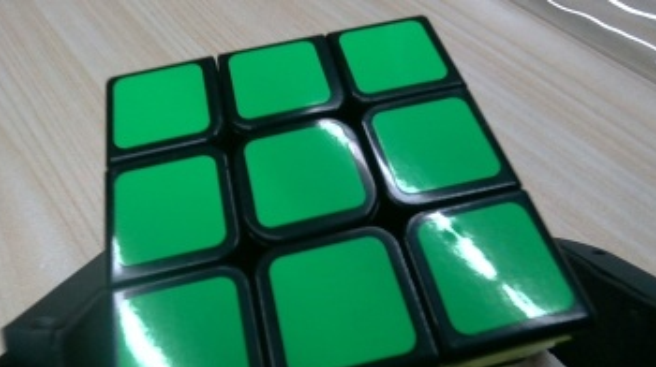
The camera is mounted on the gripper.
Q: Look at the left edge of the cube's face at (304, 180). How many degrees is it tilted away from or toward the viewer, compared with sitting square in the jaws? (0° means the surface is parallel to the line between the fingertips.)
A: 4 degrees away from the viewer.
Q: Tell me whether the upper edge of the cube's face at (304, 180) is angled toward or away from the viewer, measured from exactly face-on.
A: Away from the viewer.
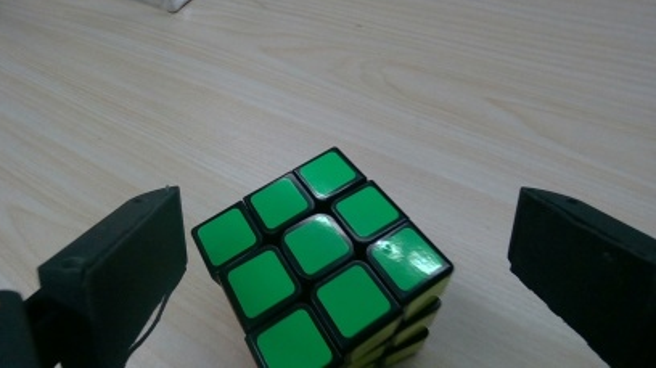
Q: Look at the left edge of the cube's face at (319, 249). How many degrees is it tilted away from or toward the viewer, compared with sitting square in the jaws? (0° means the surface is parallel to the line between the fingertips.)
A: 7 degrees away from the viewer.
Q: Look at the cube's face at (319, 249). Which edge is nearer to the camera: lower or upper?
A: The lower edge.
